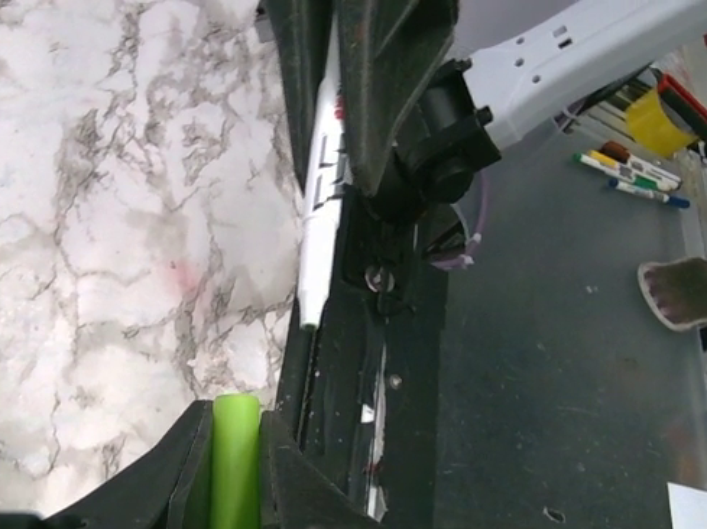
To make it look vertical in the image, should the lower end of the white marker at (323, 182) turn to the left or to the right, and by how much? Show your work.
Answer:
Ends: lower (312, 327); upper (336, 15)
Result: Turn it right by 4°.
